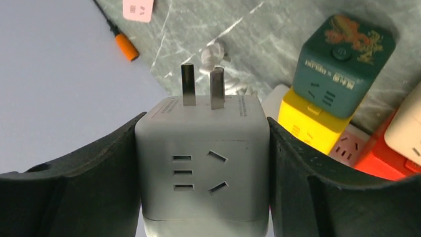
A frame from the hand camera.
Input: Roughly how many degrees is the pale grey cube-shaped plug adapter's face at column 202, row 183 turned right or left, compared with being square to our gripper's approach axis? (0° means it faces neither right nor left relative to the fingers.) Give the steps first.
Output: Normal (right, down, forward): x=-0.09, y=0.27, z=-0.96
Fingers: x=0.03, y=-0.84, z=0.54
Result: left by 4 degrees
